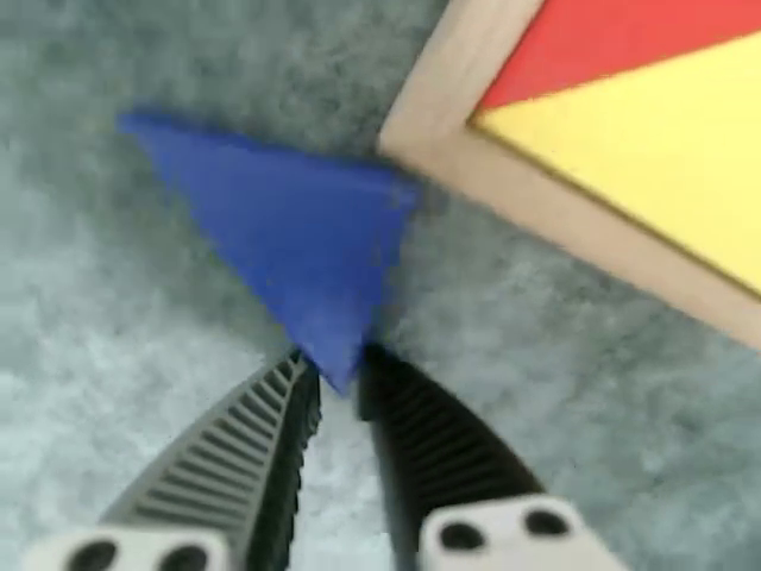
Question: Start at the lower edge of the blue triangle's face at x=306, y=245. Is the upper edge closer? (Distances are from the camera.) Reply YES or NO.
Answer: YES

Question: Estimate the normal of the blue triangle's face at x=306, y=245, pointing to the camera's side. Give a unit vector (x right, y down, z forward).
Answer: (0.07, 0.42, -0.91)

